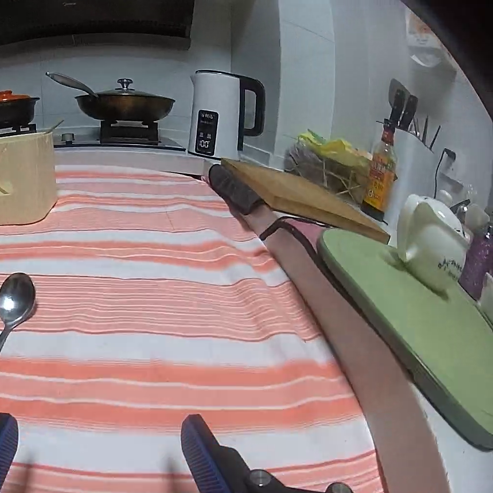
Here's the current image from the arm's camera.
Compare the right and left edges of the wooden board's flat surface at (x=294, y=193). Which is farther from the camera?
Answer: The right edge
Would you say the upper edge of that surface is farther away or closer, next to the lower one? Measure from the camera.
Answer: Farther away
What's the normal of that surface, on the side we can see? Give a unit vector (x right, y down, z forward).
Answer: (0.25, -0.89, -0.37)
